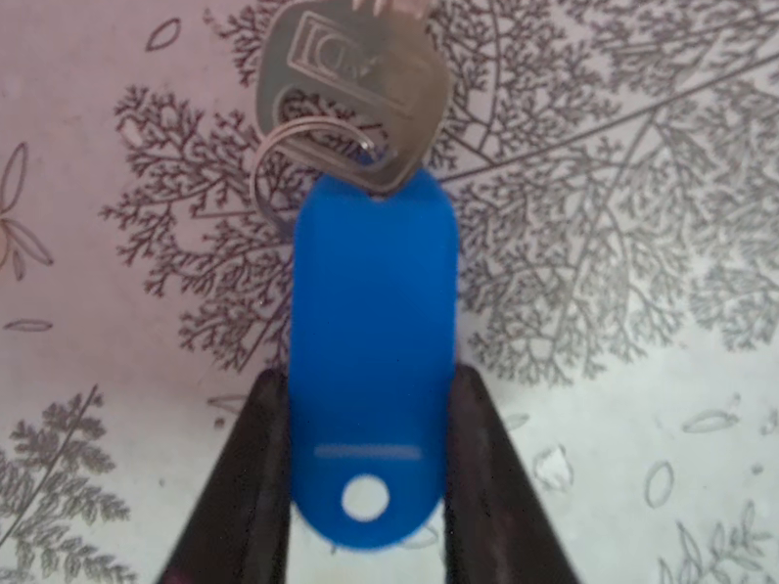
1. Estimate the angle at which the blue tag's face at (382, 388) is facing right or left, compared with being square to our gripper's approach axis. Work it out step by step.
Normal (right, down, forward): (0.01, 0.42, -0.91)
Fingers: (-0.04, -0.74, 0.68)
Result: Left by 2 degrees.
